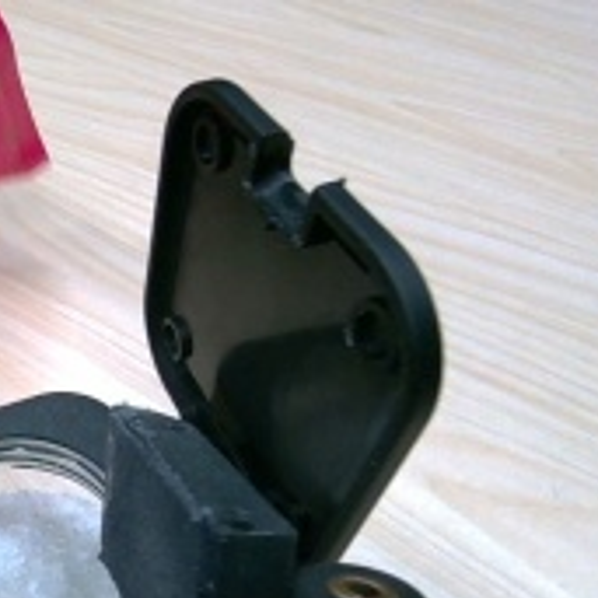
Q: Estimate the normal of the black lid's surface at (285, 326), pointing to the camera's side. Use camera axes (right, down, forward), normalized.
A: [-0.86, 0.23, -0.46]
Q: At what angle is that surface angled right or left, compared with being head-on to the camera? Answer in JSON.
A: {"direction": "left", "degrees": 63}
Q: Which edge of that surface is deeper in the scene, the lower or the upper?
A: Lower.
